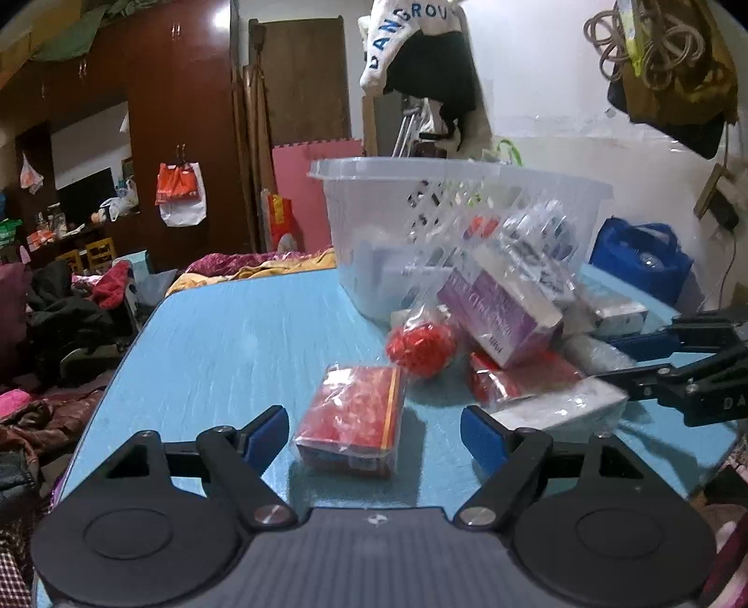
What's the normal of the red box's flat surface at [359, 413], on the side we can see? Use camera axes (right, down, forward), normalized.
x=-0.08, y=-0.83, z=-0.55

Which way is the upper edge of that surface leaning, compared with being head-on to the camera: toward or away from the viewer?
away from the viewer

